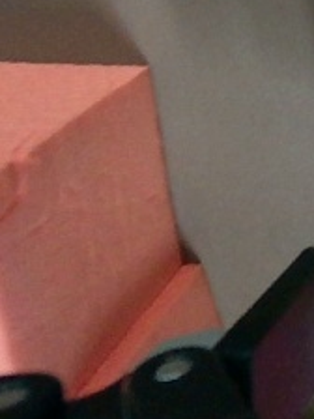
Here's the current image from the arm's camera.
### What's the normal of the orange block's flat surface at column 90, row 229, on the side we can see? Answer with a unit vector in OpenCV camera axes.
(0.86, 0.10, -0.49)

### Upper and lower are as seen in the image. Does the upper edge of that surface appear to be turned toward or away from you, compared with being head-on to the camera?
Toward me.

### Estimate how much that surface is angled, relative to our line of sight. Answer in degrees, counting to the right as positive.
57

